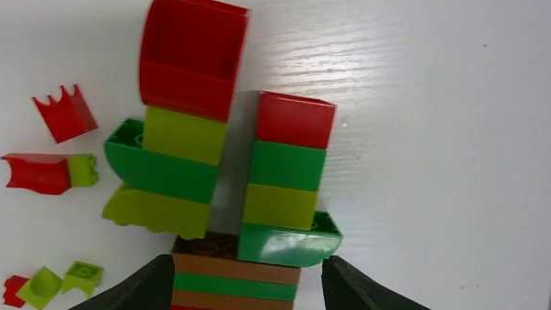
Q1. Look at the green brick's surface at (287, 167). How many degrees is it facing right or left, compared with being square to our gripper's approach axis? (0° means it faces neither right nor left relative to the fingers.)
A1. Right by 1 degree.

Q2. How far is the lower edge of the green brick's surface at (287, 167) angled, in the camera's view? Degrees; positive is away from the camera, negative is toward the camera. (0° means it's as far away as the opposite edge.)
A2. 15

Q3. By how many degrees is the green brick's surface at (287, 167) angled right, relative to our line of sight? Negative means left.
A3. 6

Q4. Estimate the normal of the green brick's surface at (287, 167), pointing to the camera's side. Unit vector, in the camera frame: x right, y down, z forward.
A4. (0.07, 0.22, -0.97)

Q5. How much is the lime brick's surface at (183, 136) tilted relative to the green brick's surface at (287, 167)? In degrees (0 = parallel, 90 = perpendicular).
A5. 12 degrees.

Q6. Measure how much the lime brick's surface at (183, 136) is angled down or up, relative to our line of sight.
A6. Down by 22 degrees.

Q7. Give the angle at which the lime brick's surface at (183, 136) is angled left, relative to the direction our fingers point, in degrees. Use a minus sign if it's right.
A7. 2

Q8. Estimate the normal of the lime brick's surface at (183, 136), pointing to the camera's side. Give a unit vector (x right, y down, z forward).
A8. (0.03, 0.41, -0.91)

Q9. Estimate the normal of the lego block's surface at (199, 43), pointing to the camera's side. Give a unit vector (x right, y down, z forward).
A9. (0.11, 0.07, -0.99)

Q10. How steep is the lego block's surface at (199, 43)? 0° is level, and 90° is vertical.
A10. 8 degrees.

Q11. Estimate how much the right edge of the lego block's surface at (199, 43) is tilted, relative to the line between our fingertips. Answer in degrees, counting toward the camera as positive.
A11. -3

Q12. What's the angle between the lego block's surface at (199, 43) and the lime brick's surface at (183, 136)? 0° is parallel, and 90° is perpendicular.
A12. 21 degrees.

